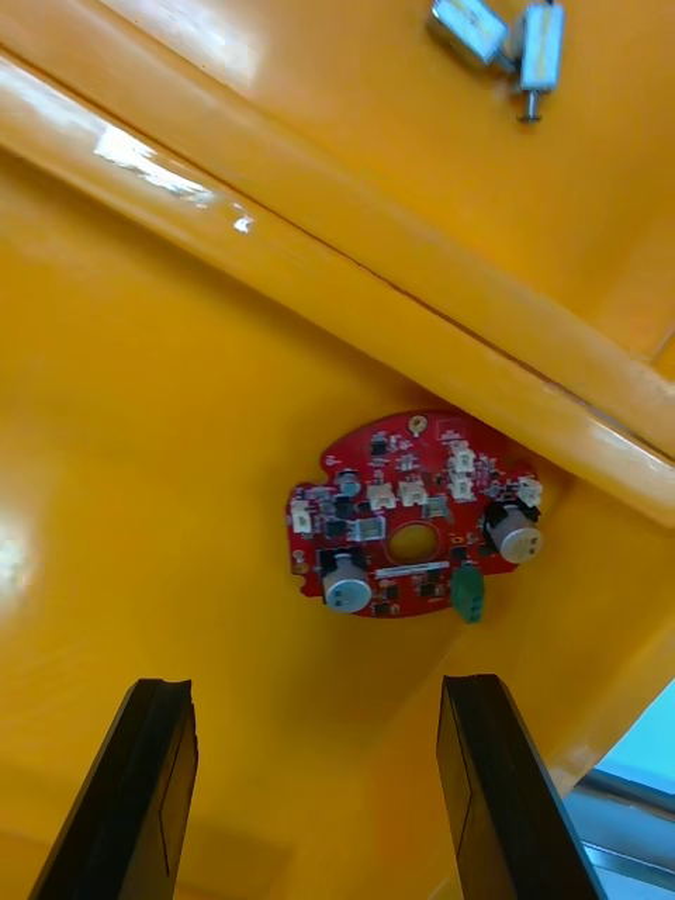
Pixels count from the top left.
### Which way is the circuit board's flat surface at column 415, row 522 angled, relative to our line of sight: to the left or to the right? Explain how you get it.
Normal (right, down, forward): x=0.14, y=0.48, z=-0.86
Result: right

